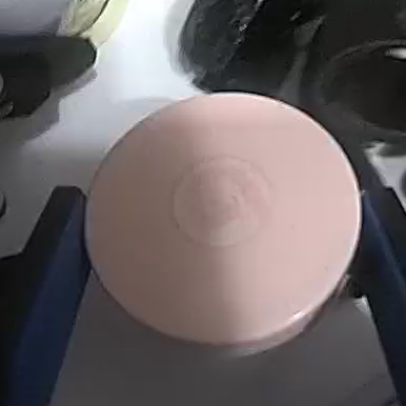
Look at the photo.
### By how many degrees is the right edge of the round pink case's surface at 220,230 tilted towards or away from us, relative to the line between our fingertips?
towards by 6°

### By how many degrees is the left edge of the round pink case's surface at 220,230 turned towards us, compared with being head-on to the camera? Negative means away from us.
-6

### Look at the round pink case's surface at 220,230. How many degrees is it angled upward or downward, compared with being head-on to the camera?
up by 22°

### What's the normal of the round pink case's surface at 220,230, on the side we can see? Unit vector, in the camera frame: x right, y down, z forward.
[-0.12, -0.41, -0.90]

